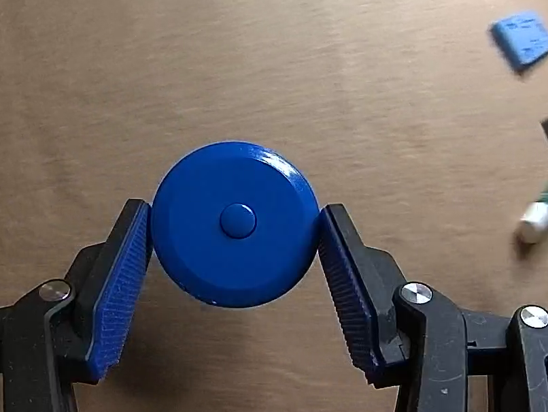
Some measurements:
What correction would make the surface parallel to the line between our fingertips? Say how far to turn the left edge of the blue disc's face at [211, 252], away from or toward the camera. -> turn it away from the camera by 3 deg
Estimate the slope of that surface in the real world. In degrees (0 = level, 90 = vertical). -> 11 deg
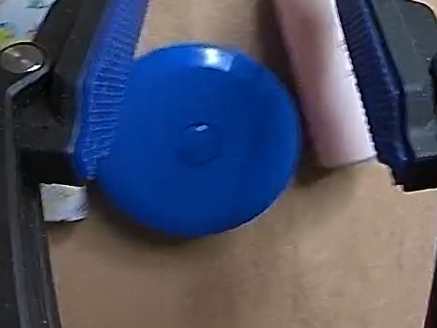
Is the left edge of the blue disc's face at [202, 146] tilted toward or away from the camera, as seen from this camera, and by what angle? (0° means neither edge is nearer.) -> toward the camera by 9 deg
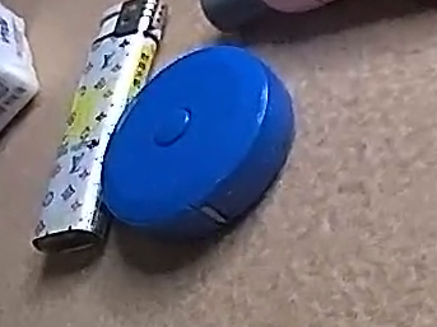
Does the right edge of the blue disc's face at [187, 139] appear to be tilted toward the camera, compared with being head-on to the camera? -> yep
